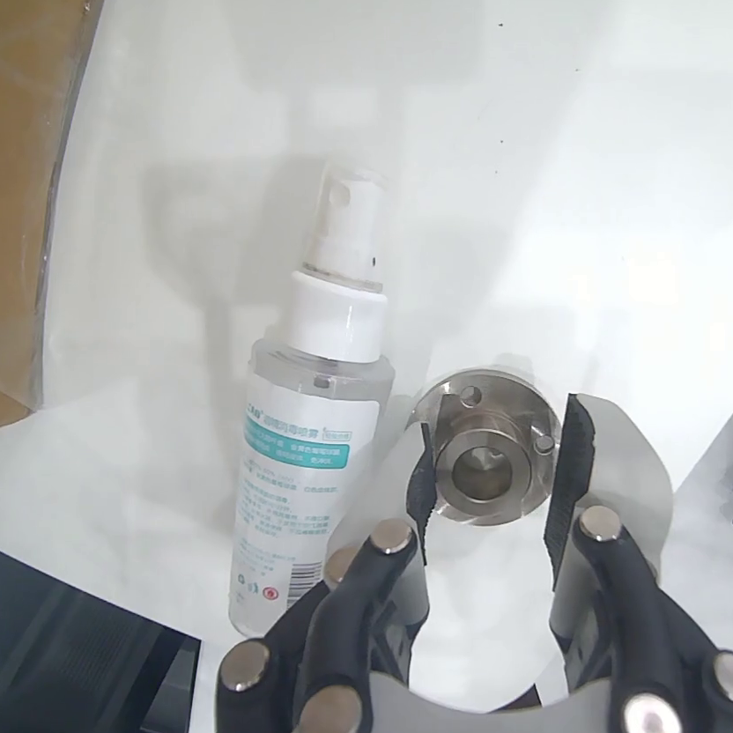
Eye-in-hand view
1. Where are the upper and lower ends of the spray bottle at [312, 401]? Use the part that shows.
[362, 171] and [267, 636]
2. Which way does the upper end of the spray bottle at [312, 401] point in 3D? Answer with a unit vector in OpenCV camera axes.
[0.23, -0.97, -0.12]
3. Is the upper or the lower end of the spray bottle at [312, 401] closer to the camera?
Upper
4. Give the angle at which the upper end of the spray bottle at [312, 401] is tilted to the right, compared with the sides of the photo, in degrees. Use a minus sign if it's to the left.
12
